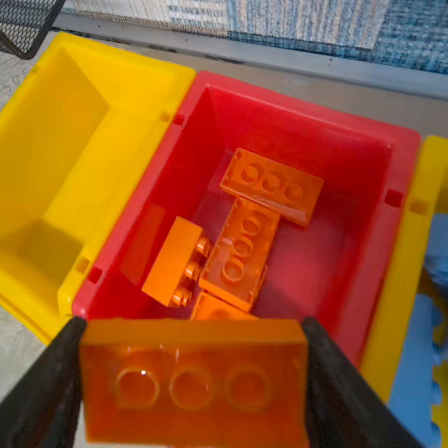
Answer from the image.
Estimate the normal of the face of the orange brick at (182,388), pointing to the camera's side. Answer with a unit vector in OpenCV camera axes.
x=0.10, y=0.21, z=-0.97

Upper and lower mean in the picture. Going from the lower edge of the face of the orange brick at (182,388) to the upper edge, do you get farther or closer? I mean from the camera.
closer

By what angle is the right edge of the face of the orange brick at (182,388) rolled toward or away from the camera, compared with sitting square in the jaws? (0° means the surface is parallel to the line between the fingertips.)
1° toward

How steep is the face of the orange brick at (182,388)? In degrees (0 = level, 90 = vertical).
30°

